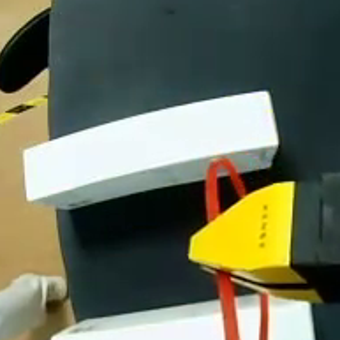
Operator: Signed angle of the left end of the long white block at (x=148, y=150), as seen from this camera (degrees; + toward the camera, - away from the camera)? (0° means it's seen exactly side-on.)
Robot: -12
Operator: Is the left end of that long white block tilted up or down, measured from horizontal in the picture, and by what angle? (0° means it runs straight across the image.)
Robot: 14° down
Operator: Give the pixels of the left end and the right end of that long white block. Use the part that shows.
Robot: (x=24, y=187) and (x=275, y=124)
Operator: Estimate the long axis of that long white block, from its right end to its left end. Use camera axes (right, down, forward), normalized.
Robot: x=-0.97, y=0.22, z=0.15
